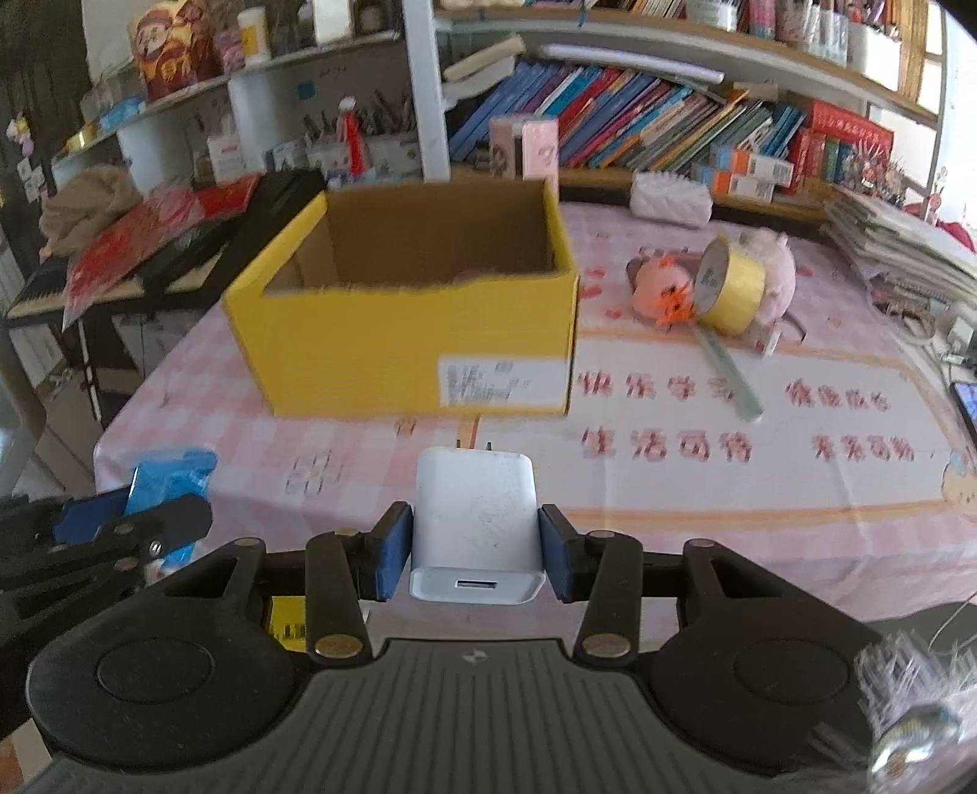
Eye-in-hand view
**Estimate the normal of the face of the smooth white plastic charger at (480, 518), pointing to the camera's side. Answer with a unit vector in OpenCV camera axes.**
x=0.12, y=-0.72, z=-0.68

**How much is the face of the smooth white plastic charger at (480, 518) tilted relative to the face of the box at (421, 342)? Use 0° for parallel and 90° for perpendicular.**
89 deg

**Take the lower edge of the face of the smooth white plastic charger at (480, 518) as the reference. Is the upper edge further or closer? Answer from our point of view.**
further

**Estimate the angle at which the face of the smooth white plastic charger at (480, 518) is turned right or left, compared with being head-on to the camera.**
7 deg right

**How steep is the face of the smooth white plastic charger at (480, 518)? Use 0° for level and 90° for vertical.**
9 deg

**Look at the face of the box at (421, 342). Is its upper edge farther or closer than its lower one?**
closer

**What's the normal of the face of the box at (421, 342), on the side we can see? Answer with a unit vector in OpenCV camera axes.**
x=-0.03, y=0.69, z=-0.72

